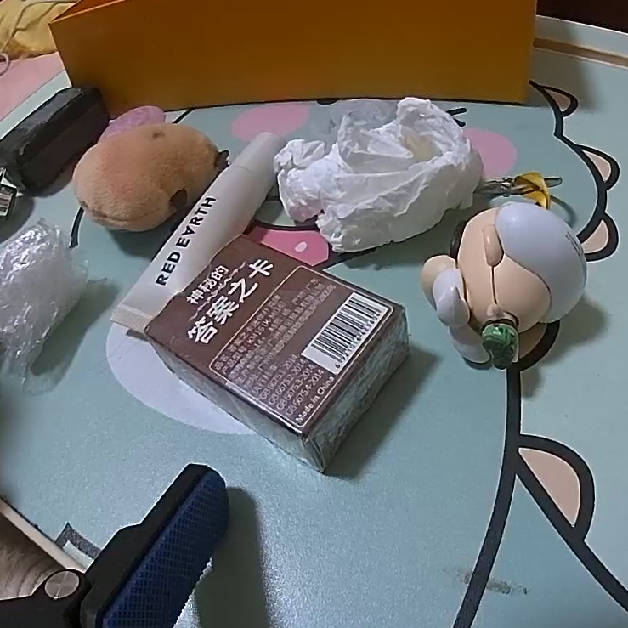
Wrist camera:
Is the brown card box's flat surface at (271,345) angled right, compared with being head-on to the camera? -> nope
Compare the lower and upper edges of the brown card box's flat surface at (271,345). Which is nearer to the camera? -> lower
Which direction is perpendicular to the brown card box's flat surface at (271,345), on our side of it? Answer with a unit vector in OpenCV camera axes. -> x=-0.19, y=-0.59, z=-0.79
